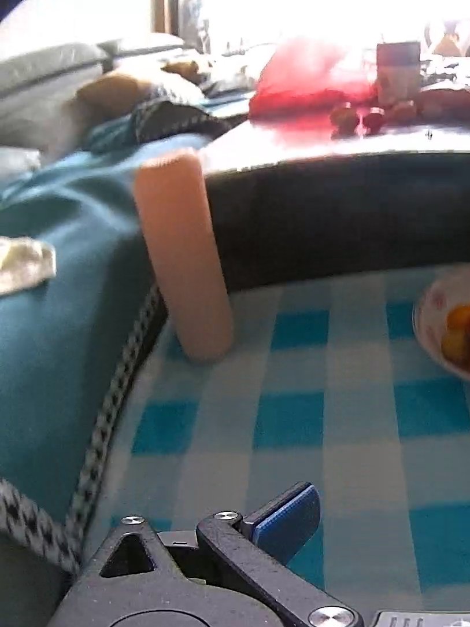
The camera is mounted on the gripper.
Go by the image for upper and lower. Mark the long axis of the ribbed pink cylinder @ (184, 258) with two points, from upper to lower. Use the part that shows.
(166, 155) and (211, 361)
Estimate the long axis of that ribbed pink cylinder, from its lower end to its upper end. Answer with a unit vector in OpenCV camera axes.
(-0.21, -0.83, -0.52)
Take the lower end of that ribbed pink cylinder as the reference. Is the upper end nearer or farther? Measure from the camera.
Nearer.
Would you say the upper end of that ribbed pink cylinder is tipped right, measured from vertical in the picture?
No.
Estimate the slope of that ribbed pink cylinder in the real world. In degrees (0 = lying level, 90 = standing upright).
84 deg.
